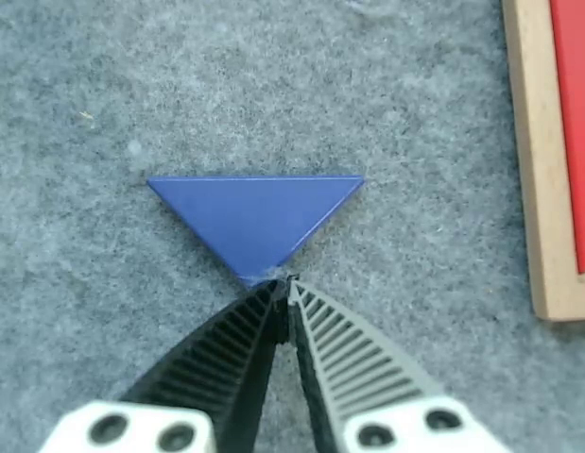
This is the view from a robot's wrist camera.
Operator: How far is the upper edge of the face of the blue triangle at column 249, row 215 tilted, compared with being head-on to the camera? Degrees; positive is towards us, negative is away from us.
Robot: -3
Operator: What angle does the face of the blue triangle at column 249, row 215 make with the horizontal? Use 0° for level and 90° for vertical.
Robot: 1 degree
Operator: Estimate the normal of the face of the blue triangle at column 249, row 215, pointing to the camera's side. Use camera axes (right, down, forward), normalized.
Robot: [-0.05, -0.03, -1.00]
